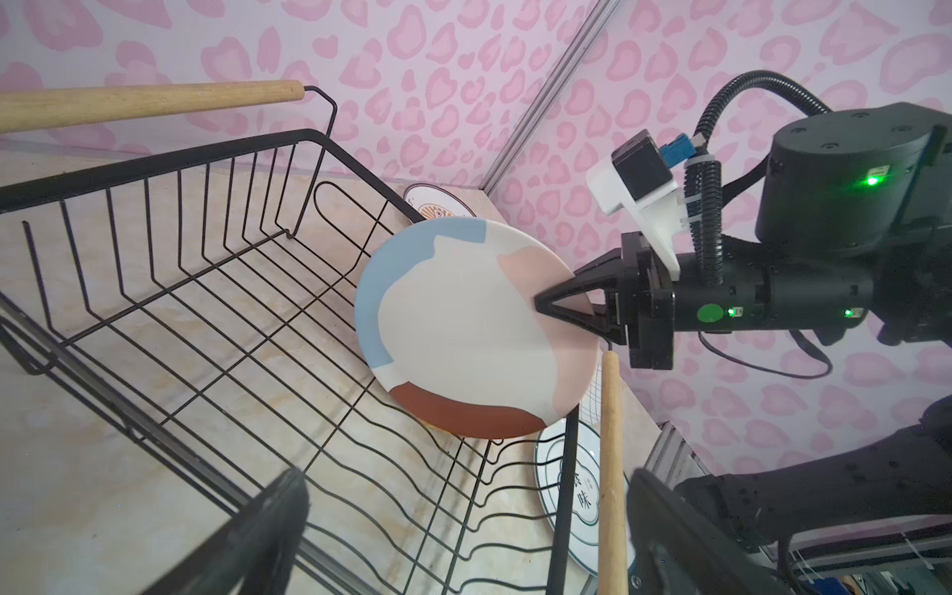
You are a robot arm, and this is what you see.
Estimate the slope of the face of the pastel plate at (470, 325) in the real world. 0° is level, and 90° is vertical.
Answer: 79°.
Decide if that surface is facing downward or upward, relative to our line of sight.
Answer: Downward.
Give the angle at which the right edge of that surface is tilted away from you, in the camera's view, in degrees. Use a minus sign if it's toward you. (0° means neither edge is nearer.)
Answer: -13
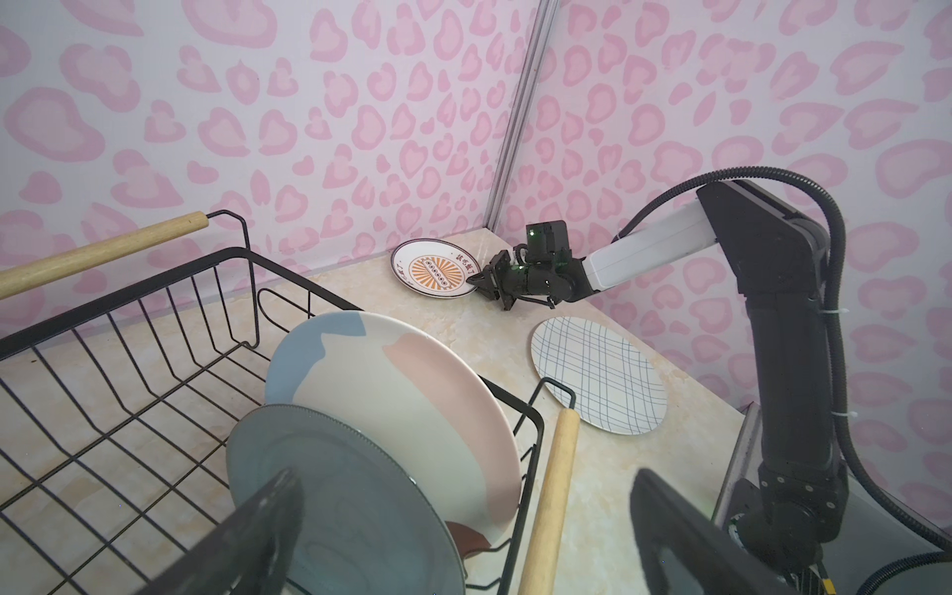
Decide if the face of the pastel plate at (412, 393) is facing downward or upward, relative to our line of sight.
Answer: Downward.
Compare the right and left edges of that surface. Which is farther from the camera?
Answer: The left edge.
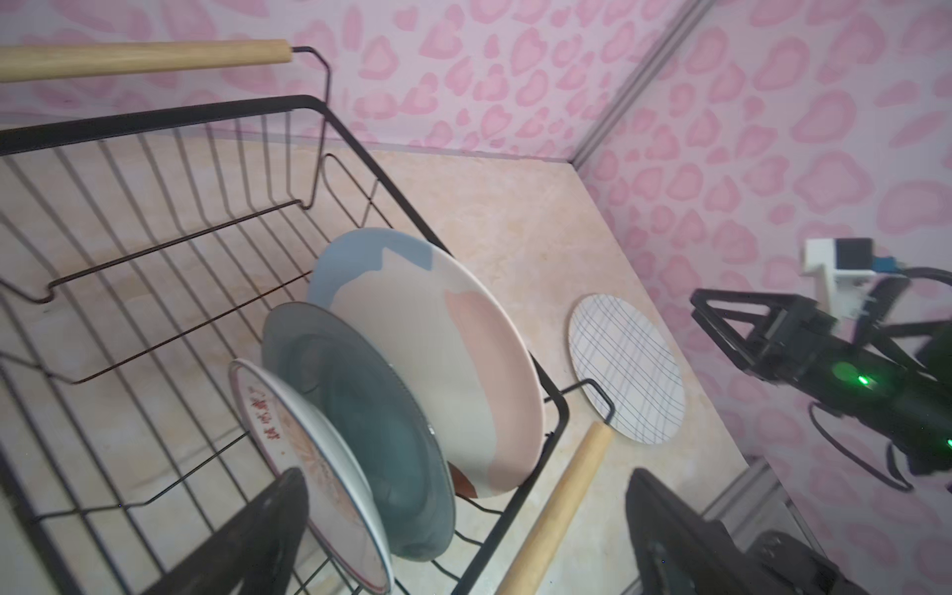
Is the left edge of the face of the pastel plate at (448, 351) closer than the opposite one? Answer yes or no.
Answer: No.
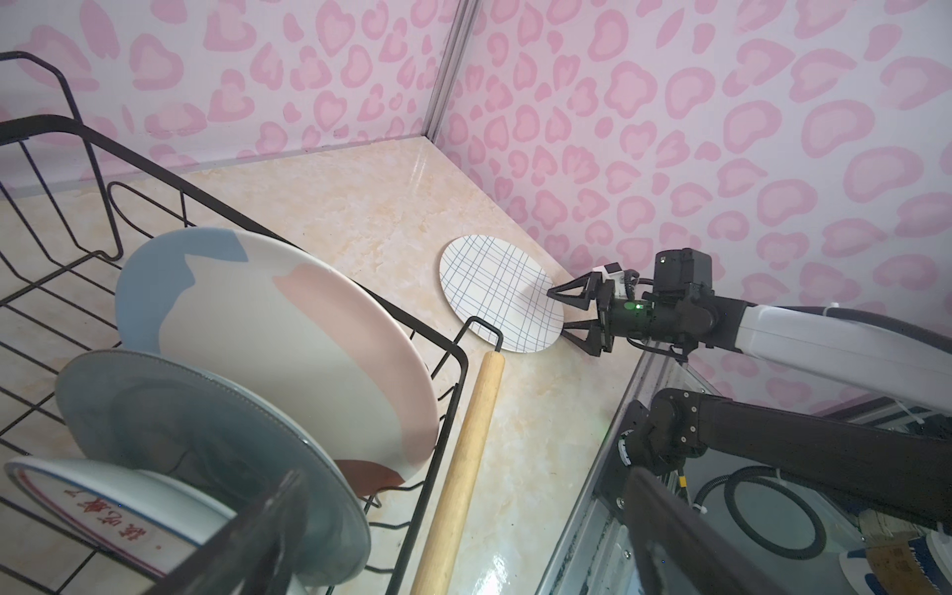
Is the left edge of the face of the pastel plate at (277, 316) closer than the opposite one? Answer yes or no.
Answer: No.
